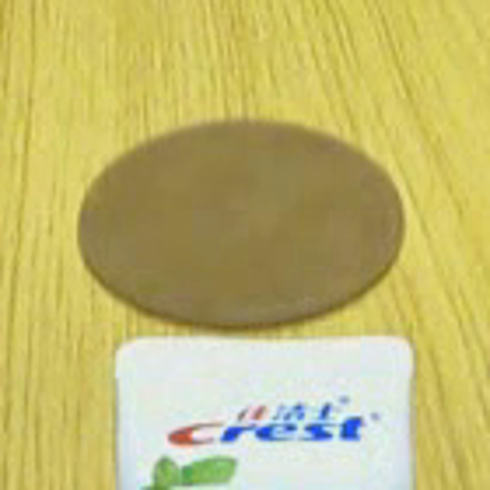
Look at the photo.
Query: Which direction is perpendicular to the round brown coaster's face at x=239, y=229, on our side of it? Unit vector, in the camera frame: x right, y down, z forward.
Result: x=-0.02, y=-0.72, z=-0.69
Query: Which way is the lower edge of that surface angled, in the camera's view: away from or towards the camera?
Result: towards the camera
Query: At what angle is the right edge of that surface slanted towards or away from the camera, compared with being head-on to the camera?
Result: 2 degrees towards the camera
